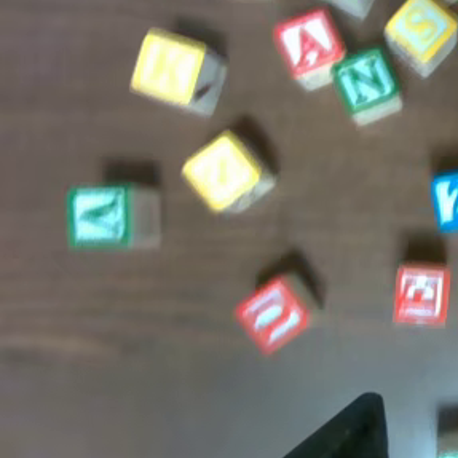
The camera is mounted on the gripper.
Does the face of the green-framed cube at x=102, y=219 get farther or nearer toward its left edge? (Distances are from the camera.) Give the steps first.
Normal (right, down, forward): [-0.37, 0.02, -0.93]
Result: farther
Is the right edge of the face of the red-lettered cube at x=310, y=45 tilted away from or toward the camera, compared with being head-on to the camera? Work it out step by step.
Normal (right, down, forward): [-0.37, 0.03, -0.93]
Result: toward the camera
